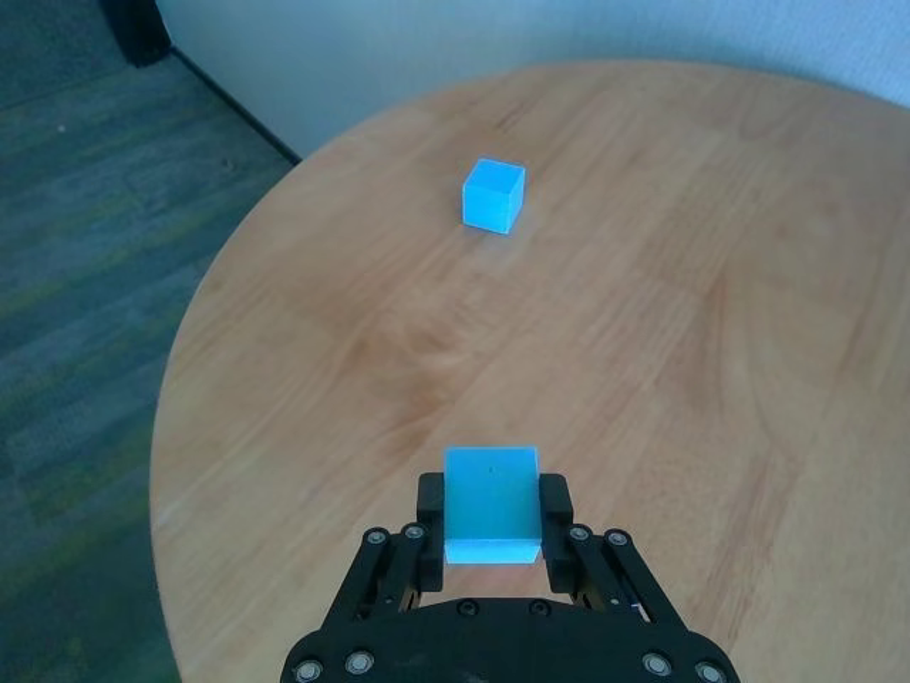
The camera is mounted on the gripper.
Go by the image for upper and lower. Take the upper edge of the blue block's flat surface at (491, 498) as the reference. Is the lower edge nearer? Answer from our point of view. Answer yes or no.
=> yes
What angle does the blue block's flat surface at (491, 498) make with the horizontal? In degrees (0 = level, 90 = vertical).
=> 6 deg
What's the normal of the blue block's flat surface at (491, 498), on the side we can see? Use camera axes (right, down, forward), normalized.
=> [-0.02, -0.68, -0.74]
